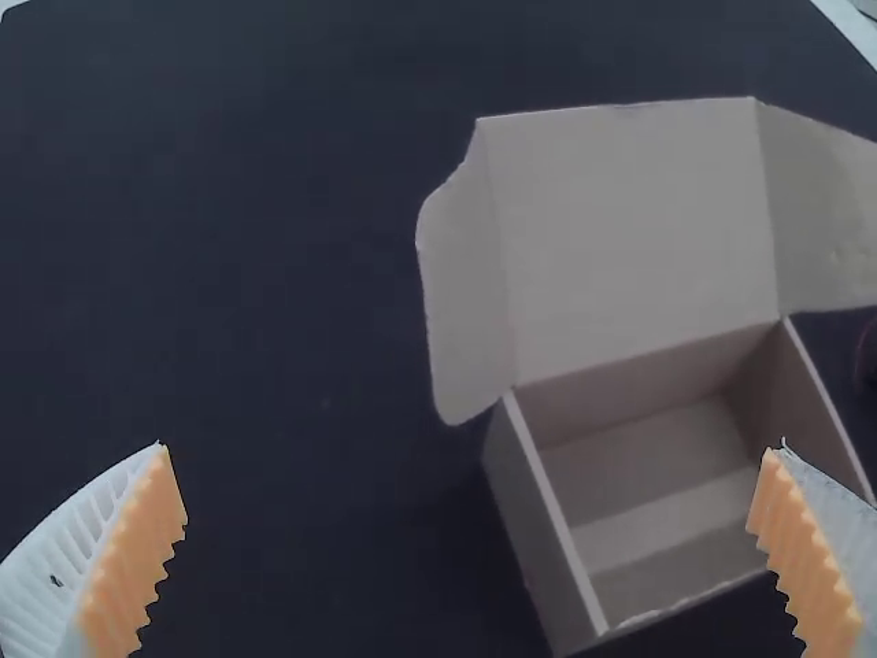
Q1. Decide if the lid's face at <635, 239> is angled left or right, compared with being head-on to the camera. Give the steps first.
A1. Normal (right, down, forward): x=0.21, y=0.12, z=-0.97
Result: right

